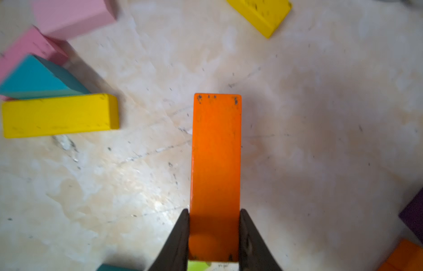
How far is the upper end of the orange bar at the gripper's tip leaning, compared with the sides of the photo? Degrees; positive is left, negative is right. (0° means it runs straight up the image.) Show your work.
Ends: upper (218, 94); lower (212, 262)
Result: -2
